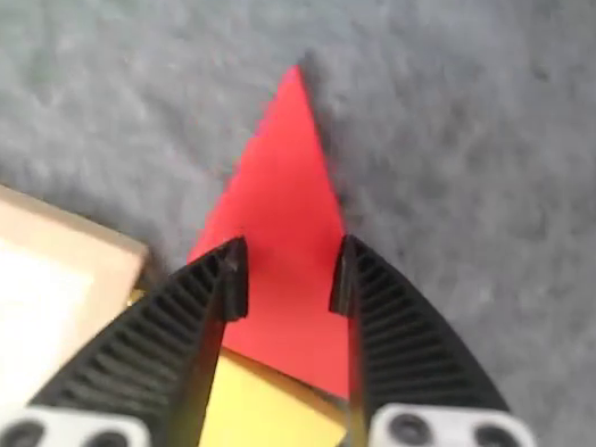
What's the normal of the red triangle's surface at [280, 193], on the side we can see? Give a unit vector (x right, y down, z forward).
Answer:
(0.00, 0.39, -0.92)
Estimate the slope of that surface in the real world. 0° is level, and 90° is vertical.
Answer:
2 deg.
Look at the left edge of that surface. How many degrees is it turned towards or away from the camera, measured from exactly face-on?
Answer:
Away by 2 deg.
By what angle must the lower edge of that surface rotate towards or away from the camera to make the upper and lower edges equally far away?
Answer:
Turn it towards the camera by 20 deg.
